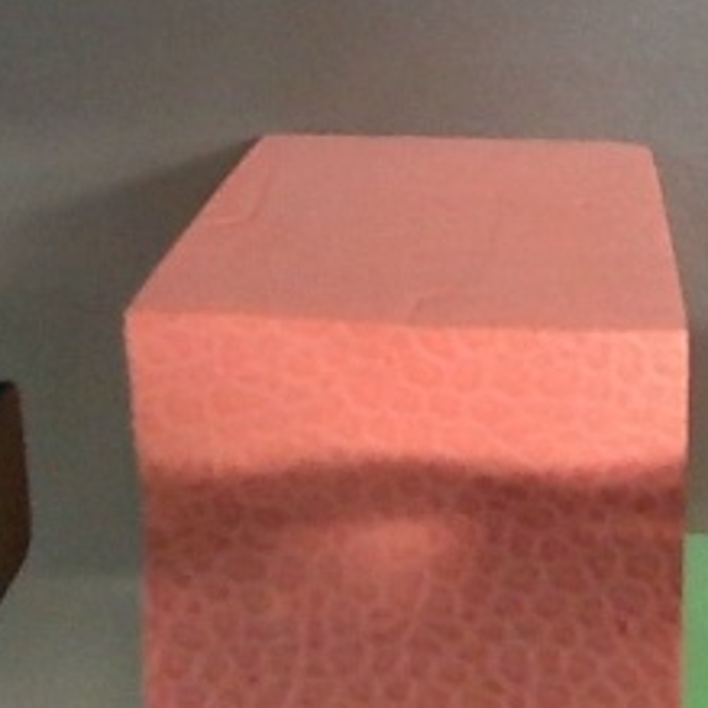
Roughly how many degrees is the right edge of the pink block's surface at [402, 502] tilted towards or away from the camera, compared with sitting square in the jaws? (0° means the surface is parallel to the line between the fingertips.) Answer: 5° towards
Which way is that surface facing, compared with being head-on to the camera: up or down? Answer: down
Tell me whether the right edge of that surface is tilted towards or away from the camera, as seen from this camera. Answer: towards
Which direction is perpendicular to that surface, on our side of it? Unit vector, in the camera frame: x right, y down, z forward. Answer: (-0.18, 0.41, -0.90)
